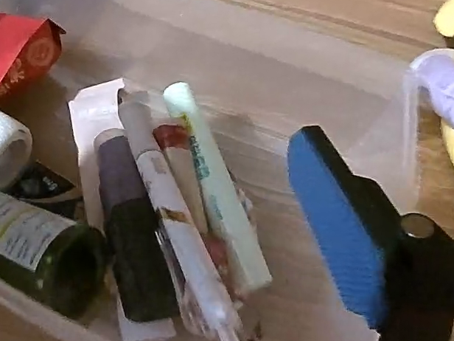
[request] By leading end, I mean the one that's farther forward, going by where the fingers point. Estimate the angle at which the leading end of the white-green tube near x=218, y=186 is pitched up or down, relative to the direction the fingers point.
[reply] up by 27 degrees
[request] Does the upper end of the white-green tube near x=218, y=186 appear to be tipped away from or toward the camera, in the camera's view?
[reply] away from the camera
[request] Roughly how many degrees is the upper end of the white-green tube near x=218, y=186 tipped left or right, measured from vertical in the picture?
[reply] left by 21 degrees
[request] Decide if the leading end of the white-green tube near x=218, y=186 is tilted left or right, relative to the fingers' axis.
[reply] left
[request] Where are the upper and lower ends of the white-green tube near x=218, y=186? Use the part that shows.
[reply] x=178, y=82 and x=257, y=290
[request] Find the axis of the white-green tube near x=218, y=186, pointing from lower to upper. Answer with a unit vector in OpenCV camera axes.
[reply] [-0.34, -0.84, 0.42]
